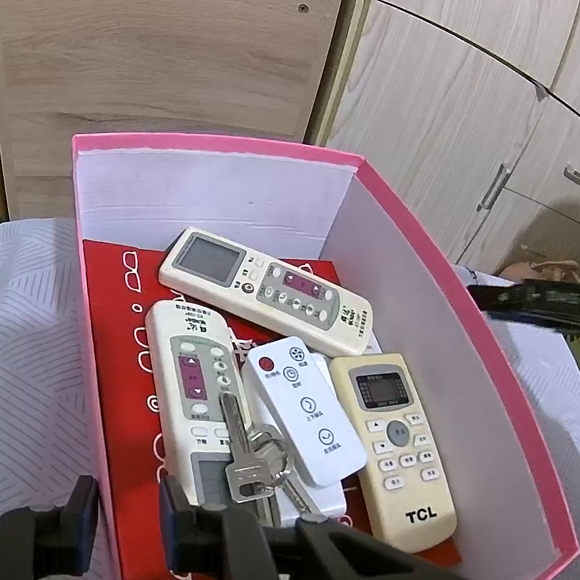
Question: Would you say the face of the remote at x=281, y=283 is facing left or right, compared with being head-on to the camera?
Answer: right

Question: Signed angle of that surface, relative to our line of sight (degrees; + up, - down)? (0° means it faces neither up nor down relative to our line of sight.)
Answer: 44

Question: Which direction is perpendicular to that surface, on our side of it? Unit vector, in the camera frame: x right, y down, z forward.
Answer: (0.30, -0.66, -0.69)

